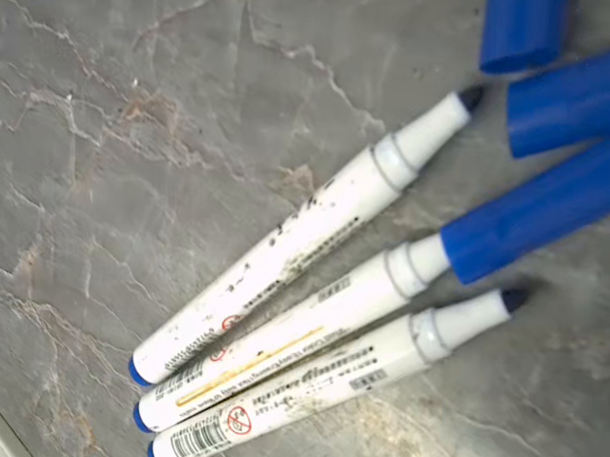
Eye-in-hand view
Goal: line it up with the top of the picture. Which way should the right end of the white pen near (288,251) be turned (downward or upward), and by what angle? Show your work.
Ends: right (483,89); left (134,379)
Result: turn it 40° down
